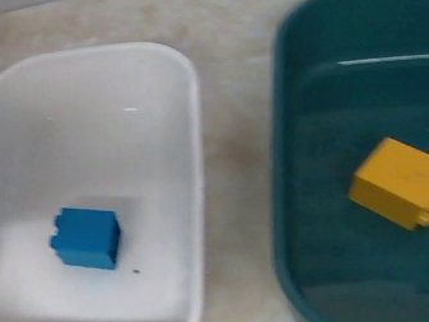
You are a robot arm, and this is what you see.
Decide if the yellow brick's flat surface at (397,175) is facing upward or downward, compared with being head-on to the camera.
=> Up.
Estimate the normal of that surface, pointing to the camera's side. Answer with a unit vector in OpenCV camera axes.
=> x=-0.07, y=-0.52, z=-0.85
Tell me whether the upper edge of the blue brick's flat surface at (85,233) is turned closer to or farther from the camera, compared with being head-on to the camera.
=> Farther.
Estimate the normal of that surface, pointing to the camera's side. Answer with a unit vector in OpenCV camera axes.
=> x=-0.05, y=-0.56, z=-0.83
